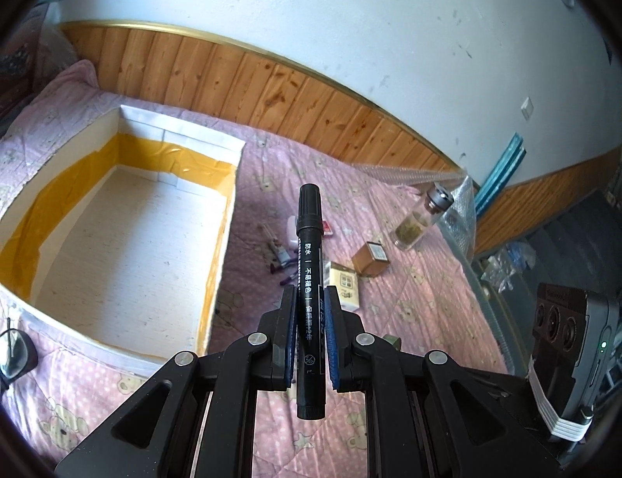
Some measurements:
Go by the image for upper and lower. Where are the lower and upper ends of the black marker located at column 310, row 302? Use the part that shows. column 311, row 419 and column 309, row 184
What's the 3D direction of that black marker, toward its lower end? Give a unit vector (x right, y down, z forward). [0.01, 0.89, -0.46]
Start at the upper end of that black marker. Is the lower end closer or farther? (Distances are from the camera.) Closer.
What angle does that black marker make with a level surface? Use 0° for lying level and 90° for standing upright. 15°.
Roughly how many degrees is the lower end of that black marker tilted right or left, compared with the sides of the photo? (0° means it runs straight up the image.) 0°.
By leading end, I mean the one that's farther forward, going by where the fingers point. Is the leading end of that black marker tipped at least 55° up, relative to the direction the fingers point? No.
